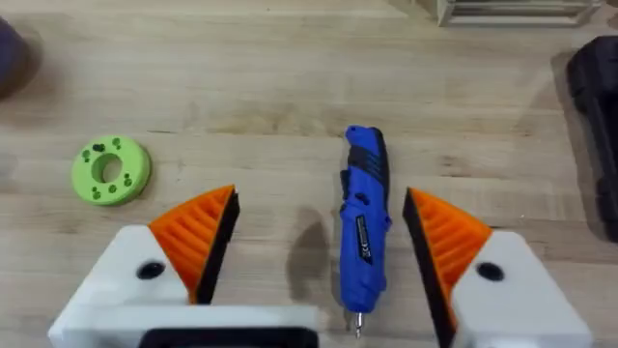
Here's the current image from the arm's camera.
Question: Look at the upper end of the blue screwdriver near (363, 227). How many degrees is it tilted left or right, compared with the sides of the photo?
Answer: 4° right

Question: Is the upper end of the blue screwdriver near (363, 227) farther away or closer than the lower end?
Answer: Farther away

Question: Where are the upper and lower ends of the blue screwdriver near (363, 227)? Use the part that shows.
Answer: (370, 126) and (356, 337)

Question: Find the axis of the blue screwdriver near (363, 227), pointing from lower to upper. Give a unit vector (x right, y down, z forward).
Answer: x=0.12, y=-0.94, z=0.31

